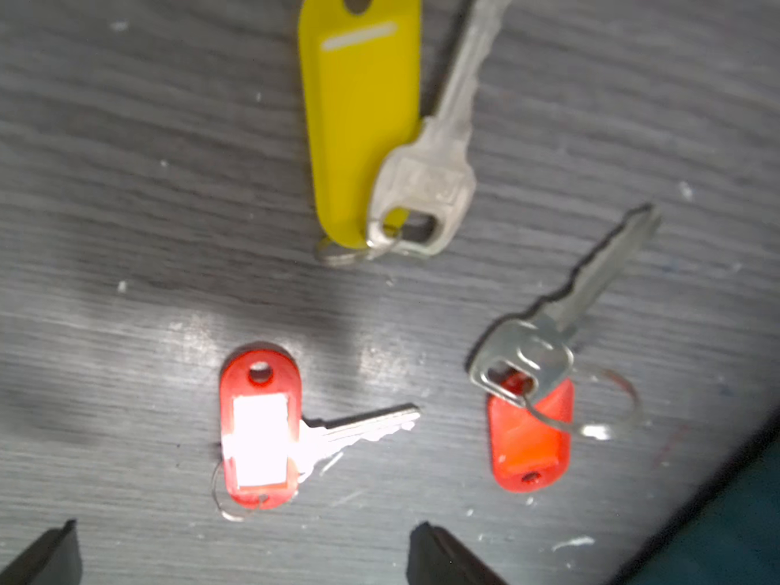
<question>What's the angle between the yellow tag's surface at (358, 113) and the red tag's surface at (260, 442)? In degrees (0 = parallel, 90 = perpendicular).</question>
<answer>4 deg</answer>
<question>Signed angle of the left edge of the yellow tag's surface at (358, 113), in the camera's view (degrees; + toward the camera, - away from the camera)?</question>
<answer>19</answer>
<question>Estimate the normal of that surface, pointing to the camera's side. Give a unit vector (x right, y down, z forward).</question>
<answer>(0.40, 0.39, -0.83)</answer>
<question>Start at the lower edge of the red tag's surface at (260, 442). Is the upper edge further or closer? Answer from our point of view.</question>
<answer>closer</answer>
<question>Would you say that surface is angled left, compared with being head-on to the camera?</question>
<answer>no</answer>
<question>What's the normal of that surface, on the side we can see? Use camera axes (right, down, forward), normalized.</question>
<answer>(0.42, 0.33, -0.84)</answer>
